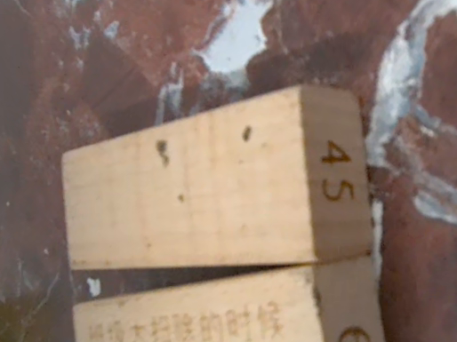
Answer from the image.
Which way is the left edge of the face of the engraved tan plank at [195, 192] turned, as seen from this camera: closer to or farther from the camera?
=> farther
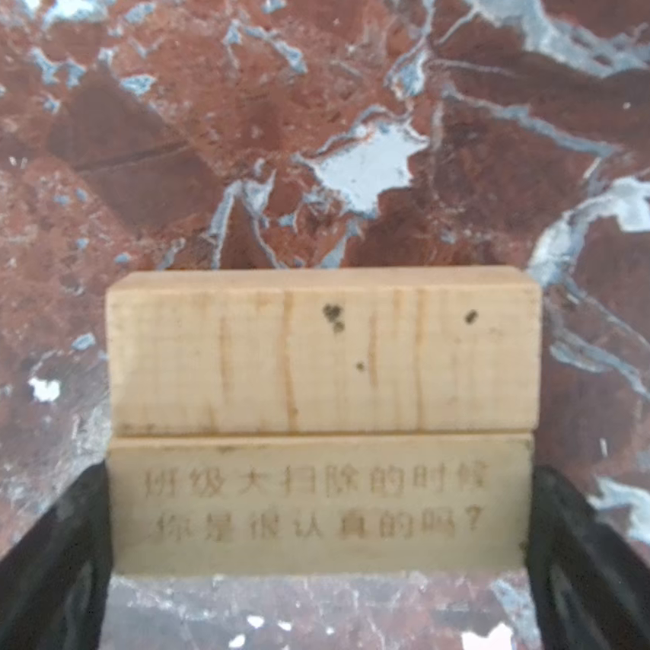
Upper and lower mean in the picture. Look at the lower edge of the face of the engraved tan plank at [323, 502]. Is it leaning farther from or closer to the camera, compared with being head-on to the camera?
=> farther
